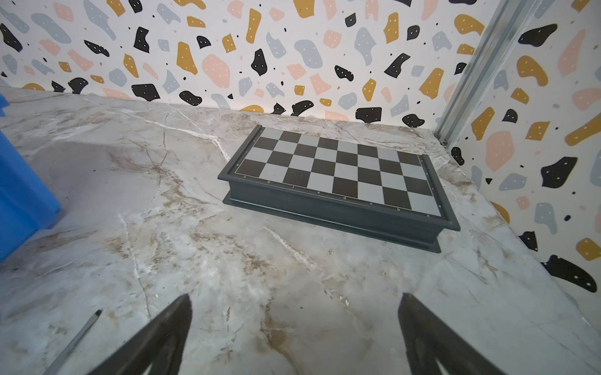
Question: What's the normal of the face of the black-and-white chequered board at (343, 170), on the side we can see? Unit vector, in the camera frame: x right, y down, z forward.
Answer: [0.08, -0.75, -0.66]

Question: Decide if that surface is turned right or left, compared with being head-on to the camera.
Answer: Right

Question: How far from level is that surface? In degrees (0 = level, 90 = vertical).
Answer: 0 degrees

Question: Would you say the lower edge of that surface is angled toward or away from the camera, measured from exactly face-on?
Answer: Toward

